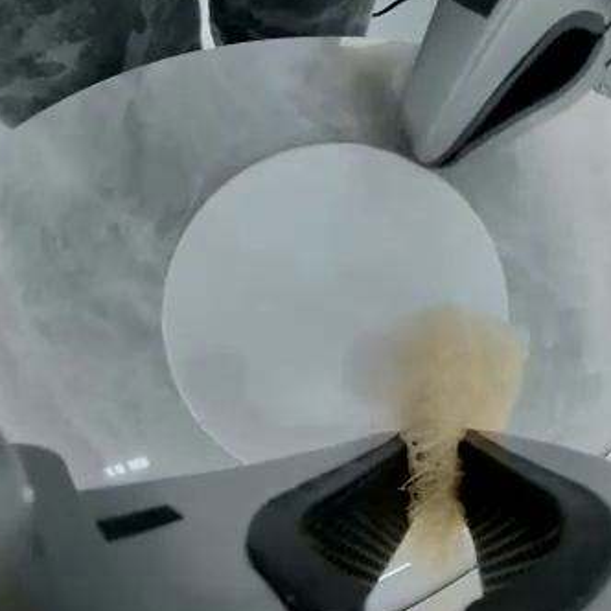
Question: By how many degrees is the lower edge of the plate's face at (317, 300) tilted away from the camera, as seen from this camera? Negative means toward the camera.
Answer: 3

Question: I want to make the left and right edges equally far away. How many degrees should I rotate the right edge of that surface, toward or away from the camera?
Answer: 0°.

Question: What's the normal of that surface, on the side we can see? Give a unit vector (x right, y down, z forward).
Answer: [-0.04, 0.06, -1.00]

